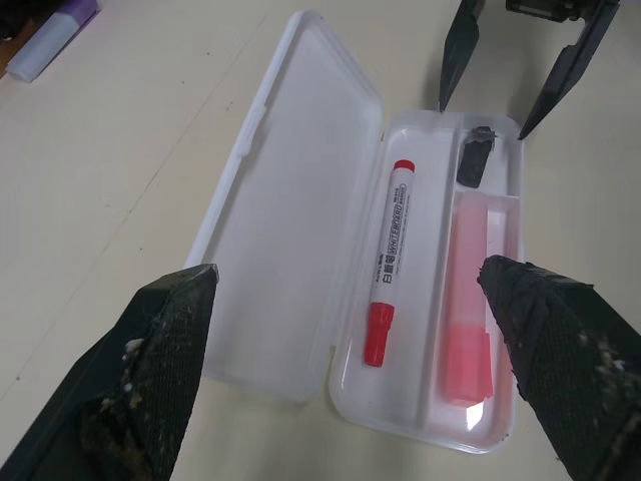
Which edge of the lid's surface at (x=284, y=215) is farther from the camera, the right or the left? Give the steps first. Normal (right, down, forward): (0.80, -0.06, -0.59)
Result: Right.
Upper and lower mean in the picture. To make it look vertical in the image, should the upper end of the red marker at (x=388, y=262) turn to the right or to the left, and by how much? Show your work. Ends: upper (x=404, y=159); lower (x=372, y=365)
Result: Turn it 9 degrees left.
